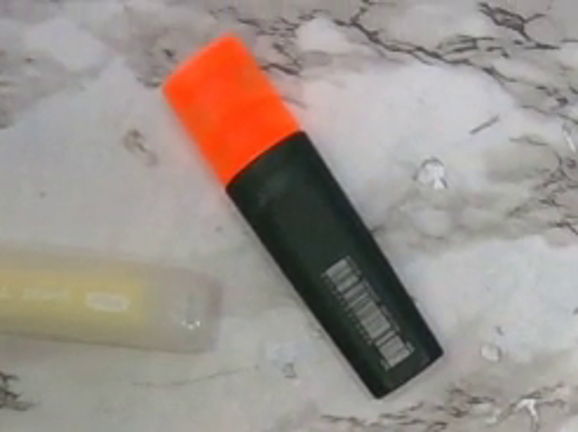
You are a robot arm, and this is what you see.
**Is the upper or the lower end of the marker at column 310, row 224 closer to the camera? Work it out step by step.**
Ends: upper column 197, row 53; lower column 410, row 377
Axis, lower to upper (right, down, forward): [-0.55, -0.81, 0.21]
Result: lower

